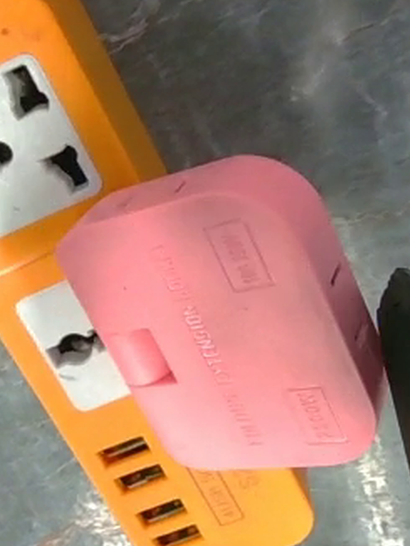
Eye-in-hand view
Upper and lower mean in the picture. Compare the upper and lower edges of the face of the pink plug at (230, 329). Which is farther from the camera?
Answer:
the lower edge
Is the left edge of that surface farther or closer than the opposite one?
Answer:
farther
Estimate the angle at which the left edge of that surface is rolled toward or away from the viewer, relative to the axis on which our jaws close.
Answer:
away from the viewer by 20°
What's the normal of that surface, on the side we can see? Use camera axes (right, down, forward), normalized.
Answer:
(-0.32, 0.52, -0.79)
